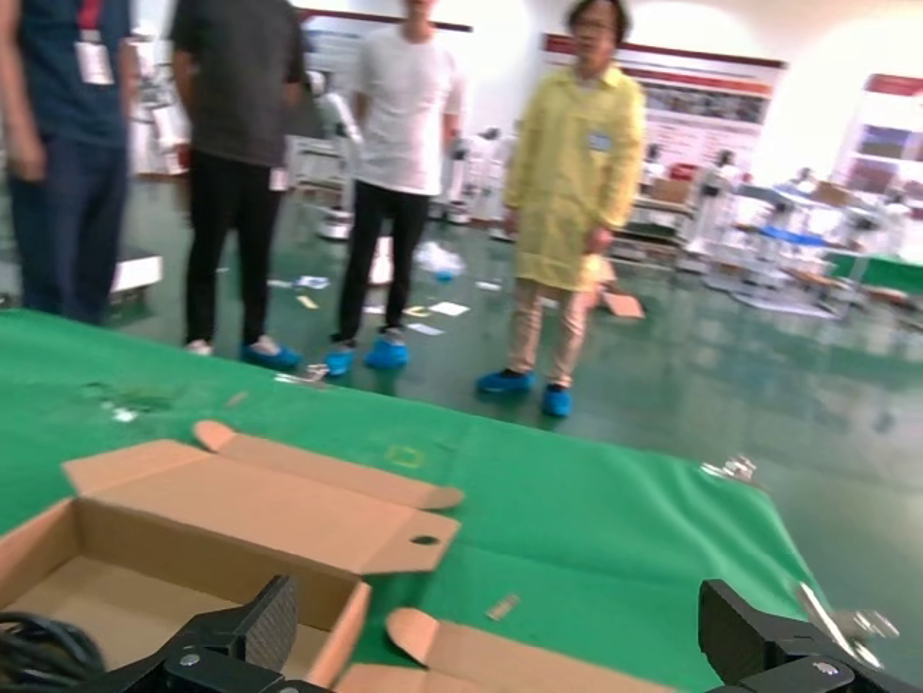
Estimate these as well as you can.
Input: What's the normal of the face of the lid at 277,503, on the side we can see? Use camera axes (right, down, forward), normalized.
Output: (0.20, -0.98, -0.04)
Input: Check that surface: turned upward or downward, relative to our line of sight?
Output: Upward
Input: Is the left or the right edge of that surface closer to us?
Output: The left edge
